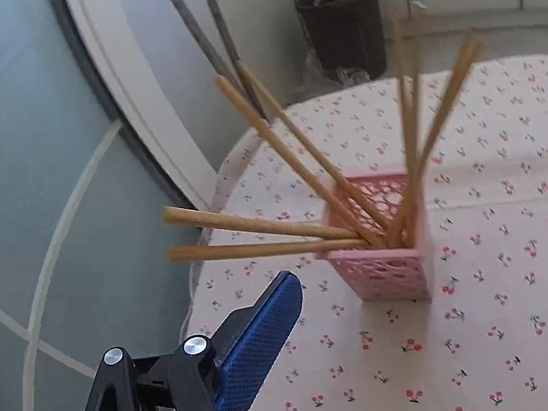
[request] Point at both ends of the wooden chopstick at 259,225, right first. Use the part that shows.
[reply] 357,234 and 163,213
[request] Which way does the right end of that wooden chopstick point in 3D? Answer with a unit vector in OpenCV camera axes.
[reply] [0.79, 0.11, 0.61]
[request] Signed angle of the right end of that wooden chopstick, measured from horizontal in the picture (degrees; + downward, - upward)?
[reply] 6
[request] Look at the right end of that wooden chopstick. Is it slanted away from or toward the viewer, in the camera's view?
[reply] away
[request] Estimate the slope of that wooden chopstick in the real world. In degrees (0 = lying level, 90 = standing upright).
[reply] 56 degrees
